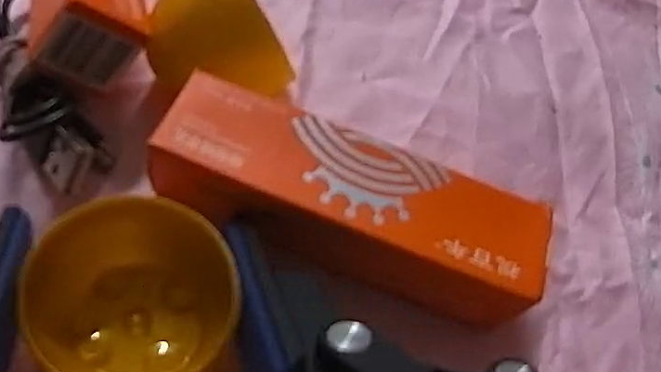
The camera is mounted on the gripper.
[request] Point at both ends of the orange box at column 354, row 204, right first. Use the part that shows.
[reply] column 544, row 290 and column 160, row 116
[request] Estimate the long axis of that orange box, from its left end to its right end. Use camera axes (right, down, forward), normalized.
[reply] [0.91, 0.41, 0.01]
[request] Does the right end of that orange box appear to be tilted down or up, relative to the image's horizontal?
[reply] down
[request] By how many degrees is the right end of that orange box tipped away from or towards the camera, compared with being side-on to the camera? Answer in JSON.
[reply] {"direction": "away", "degrees": 4}
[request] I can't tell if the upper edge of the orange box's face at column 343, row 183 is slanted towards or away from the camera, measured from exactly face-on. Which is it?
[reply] away
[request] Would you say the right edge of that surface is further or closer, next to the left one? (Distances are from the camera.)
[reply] further
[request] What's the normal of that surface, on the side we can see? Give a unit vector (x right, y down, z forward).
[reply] [0.22, -0.50, -0.84]
